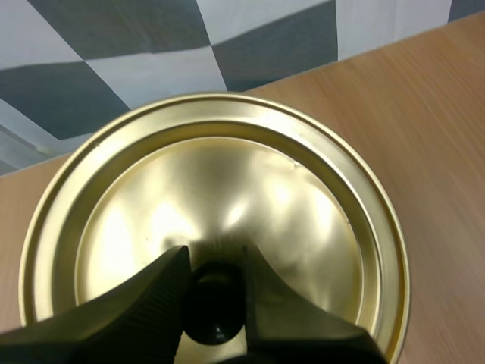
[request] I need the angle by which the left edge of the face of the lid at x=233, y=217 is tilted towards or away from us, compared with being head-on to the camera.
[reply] 3 degrees away.
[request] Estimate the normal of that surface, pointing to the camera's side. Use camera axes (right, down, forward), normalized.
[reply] x=-0.03, y=-0.09, z=-1.00
